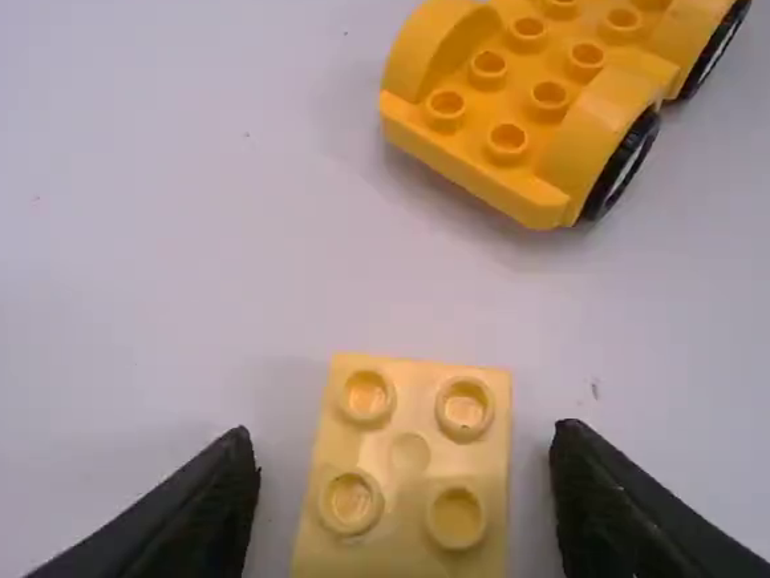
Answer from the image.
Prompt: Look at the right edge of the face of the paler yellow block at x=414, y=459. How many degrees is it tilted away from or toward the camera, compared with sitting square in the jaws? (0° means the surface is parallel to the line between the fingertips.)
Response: Toward by 3 degrees

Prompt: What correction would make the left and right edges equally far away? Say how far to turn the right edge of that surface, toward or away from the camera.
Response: Turn it away from the camera by 2 degrees

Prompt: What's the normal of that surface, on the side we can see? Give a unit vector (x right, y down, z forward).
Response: [-0.09, -0.43, -0.90]

